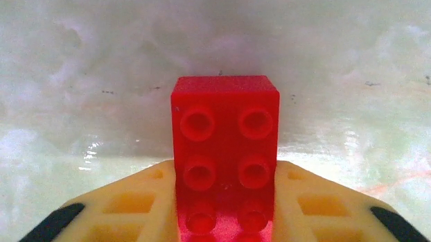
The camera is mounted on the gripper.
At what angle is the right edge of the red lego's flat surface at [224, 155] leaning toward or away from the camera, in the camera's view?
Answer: 2° away.
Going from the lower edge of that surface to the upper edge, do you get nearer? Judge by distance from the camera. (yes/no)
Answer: Yes.
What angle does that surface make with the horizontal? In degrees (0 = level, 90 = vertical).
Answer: 4°.
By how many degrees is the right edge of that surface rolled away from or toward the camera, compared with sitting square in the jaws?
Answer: 2° away.
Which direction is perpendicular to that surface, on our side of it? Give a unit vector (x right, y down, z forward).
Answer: (0.00, 0.33, -0.94)
